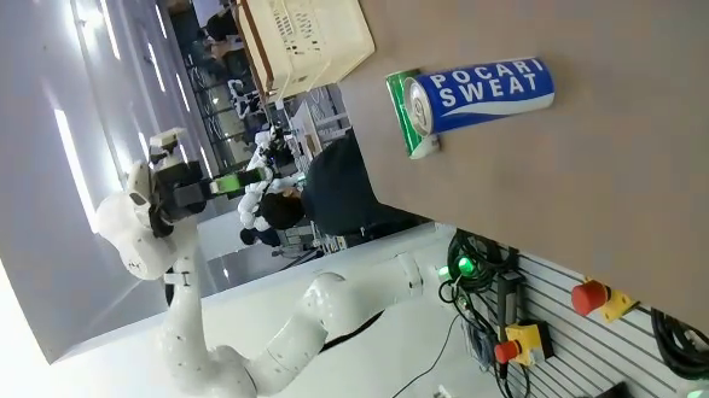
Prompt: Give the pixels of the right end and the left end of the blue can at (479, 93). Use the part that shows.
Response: (552, 80) and (407, 109)

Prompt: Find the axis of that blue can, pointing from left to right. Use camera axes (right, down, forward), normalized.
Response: [0.94, -0.30, 0.18]

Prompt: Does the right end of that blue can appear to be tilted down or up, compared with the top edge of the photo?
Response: up

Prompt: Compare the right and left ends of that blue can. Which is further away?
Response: right

